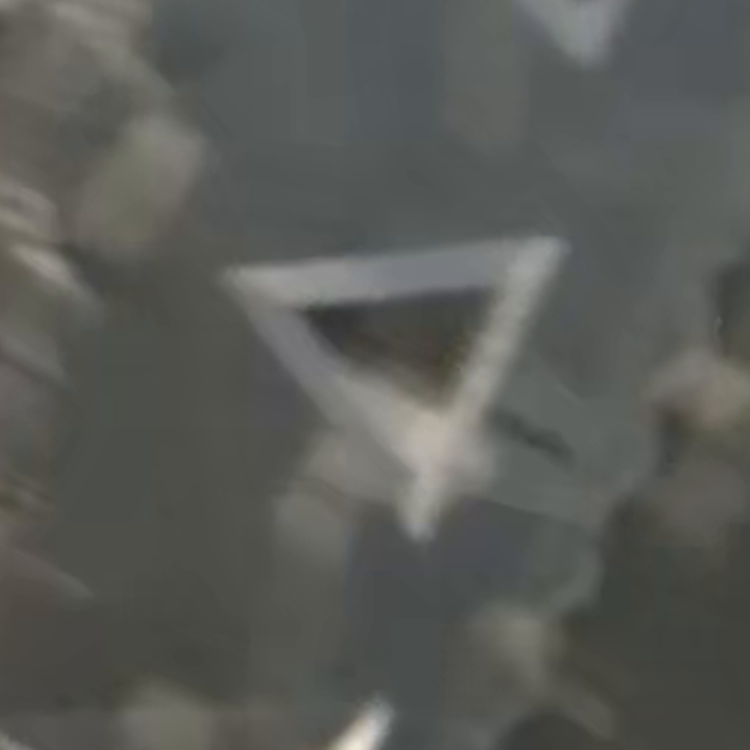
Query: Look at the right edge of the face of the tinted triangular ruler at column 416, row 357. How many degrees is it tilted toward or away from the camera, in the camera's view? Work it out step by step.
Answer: Normal (right, down, forward): [0.20, 0.12, -0.97]
Result: 13 degrees away.
